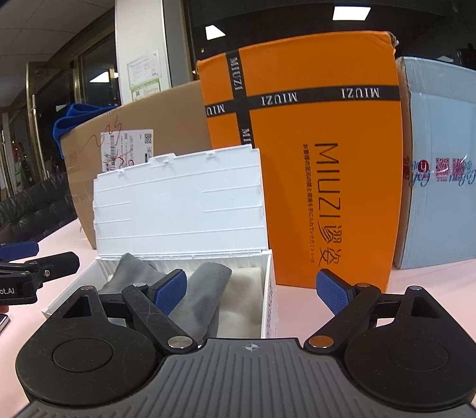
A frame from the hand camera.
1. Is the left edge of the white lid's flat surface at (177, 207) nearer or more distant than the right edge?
more distant
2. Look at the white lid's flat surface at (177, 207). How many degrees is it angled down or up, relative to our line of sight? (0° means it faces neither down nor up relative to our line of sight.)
up by 4 deg
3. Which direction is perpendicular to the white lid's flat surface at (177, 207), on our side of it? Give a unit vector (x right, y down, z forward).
(-0.21, -0.05, -0.98)
